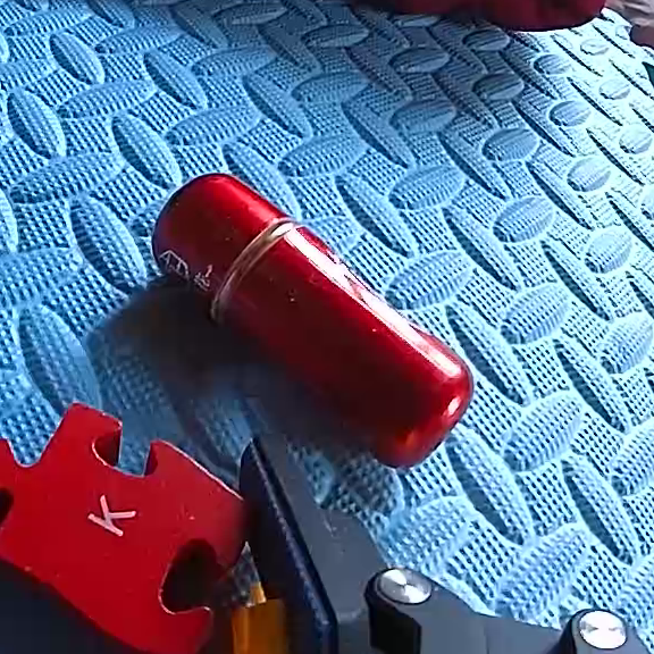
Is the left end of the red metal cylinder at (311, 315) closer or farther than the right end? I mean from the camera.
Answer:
Farther.
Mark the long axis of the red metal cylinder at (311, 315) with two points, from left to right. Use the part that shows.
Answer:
(170, 197) and (448, 435)
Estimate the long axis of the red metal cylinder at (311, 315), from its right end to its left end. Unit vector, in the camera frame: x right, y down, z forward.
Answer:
(-0.76, -0.64, 0.13)
